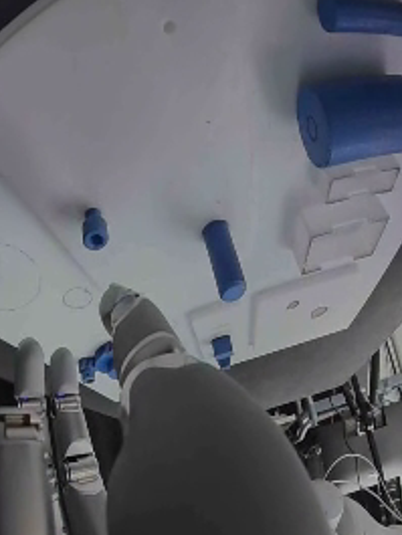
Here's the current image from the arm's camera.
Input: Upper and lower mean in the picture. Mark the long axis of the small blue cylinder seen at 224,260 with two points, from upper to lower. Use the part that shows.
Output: 211,221 and 236,300
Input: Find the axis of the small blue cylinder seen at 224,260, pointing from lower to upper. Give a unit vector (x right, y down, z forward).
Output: (-0.26, -0.79, 0.55)
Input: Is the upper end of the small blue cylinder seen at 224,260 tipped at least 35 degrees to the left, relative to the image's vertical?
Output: no
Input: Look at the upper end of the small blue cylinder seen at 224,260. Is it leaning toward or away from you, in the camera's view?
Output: away
